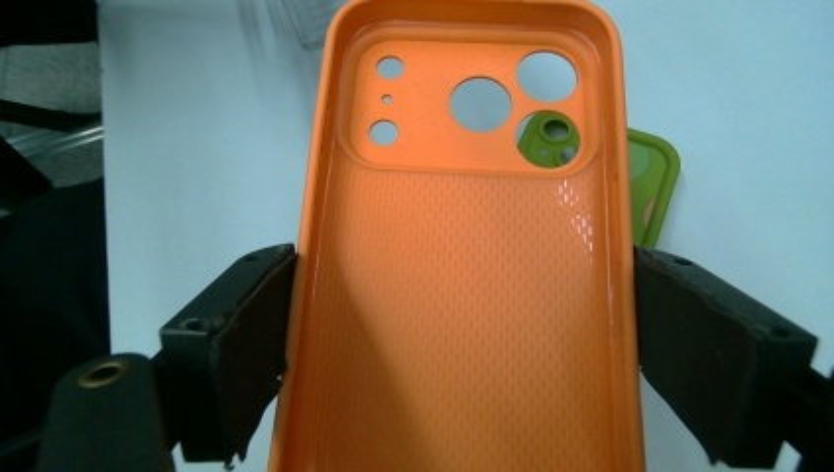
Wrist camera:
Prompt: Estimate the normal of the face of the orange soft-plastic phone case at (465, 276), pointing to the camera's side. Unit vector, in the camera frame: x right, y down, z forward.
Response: (-0.04, -0.23, -0.97)

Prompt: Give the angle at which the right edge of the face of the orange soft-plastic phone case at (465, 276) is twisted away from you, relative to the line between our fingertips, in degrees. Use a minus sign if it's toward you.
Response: -3

